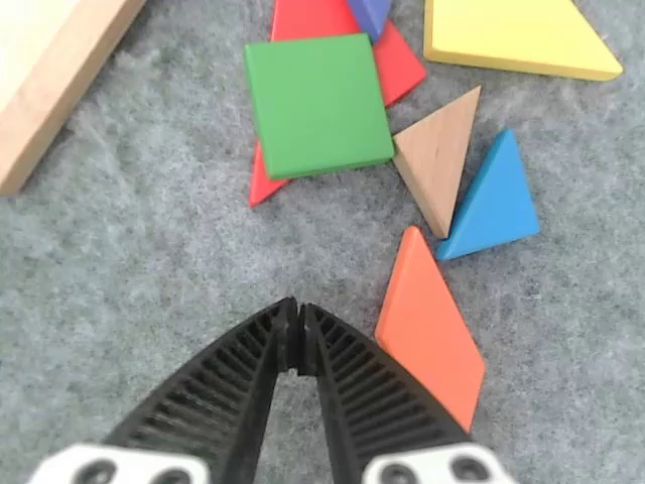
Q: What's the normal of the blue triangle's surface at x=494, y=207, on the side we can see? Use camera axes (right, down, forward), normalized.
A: x=0.21, y=-0.05, z=-0.98
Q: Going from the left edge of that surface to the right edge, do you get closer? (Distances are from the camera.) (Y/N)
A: N
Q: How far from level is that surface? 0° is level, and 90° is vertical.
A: 1 deg.
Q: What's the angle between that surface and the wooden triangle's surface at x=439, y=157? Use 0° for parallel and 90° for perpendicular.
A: 1 deg.
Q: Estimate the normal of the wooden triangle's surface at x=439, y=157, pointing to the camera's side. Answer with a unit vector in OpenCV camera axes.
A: x=0.22, y=-0.03, z=-0.97
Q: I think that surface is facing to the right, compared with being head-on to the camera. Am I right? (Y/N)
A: Y
